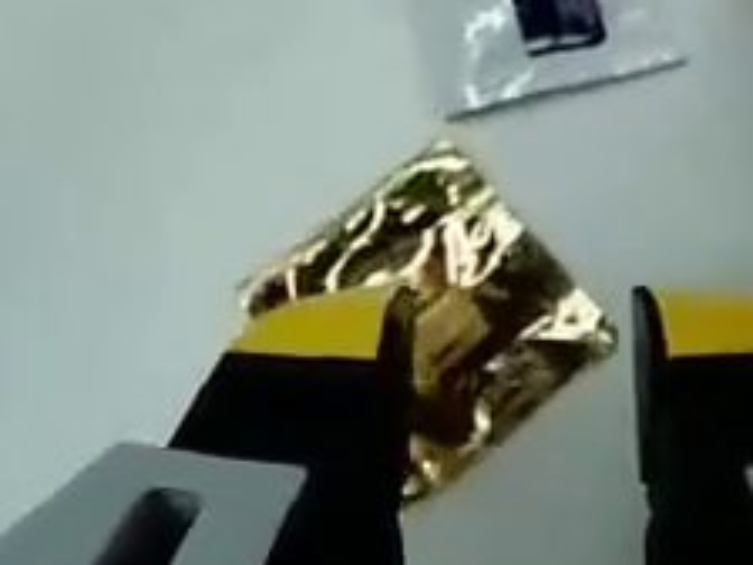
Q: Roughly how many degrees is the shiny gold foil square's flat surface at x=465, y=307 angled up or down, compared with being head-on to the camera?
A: 3° up
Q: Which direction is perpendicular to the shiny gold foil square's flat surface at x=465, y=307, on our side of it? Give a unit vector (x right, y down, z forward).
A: (-0.19, -0.10, -0.98)
